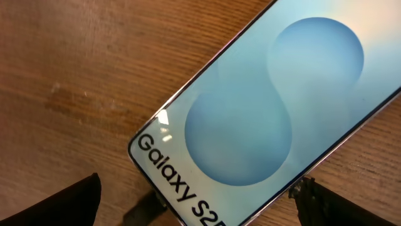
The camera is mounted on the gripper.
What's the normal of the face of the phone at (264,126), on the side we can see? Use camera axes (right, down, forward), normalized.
[-0.08, -0.01, -1.00]
